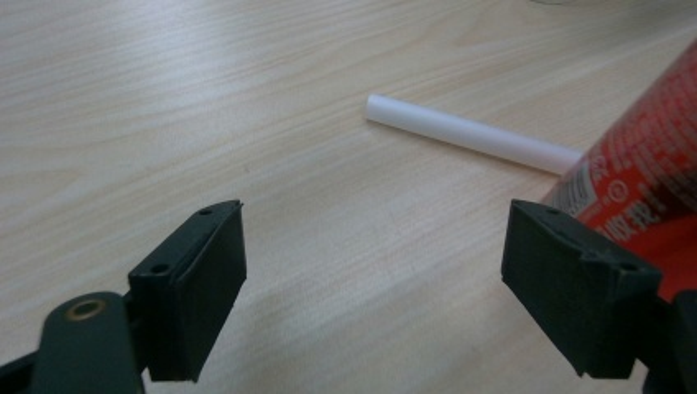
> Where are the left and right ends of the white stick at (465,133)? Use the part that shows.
(366,105) and (577,164)
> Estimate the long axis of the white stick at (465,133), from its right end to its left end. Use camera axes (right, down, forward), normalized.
[-0.95, -0.30, 0.13]
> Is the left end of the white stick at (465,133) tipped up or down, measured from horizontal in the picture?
Up.
